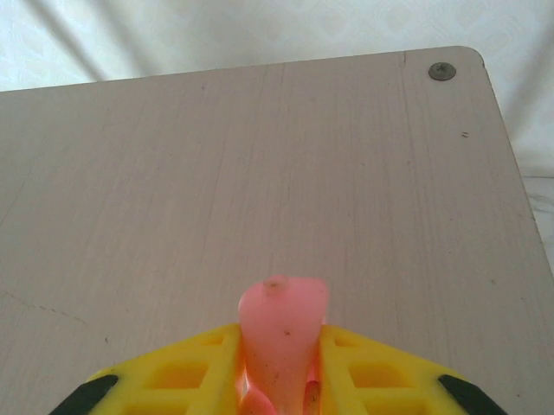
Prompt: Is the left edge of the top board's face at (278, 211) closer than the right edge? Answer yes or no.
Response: No

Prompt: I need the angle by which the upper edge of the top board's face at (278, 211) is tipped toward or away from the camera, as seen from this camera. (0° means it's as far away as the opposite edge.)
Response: Away from the camera by 31°

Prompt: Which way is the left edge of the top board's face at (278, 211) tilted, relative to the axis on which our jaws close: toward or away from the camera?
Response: Away from the camera

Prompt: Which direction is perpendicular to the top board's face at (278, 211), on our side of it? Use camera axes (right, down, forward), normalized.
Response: x=-0.18, y=-0.51, z=-0.84

